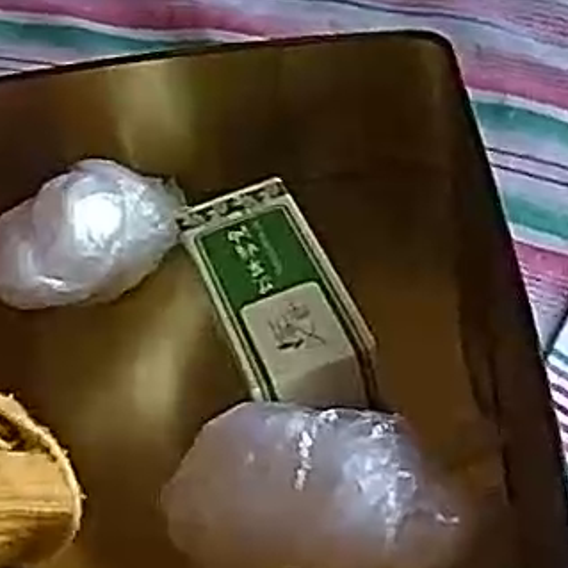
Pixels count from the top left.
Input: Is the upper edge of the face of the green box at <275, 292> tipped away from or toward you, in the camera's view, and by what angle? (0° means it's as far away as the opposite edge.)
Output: away from me by 46°
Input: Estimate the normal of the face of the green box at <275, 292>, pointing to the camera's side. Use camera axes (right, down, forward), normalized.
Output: [-0.18, -0.71, -0.68]
